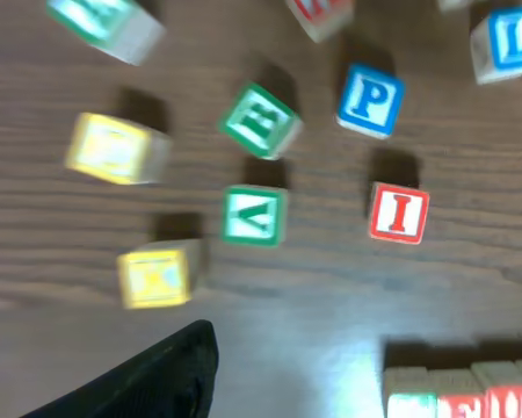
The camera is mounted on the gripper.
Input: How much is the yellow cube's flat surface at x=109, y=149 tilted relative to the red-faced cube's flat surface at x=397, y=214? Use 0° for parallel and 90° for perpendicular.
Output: 1°.
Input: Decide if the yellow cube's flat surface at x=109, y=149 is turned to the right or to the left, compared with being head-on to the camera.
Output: Left.
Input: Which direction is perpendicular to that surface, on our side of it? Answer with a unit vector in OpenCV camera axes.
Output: (-0.19, 0.15, -0.97)
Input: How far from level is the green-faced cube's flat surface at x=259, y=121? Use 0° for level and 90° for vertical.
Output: 0°.
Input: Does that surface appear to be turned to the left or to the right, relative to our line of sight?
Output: Left.
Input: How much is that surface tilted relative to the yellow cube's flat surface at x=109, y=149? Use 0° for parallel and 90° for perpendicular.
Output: 2°.
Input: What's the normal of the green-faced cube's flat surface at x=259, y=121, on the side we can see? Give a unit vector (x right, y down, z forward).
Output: (-0.21, 0.12, -0.97)
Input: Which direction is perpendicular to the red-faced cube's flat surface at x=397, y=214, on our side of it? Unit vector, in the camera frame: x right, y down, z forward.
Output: (-0.21, 0.12, -0.97)
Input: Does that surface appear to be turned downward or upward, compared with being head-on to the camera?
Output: Down.
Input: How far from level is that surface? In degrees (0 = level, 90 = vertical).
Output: 1°.
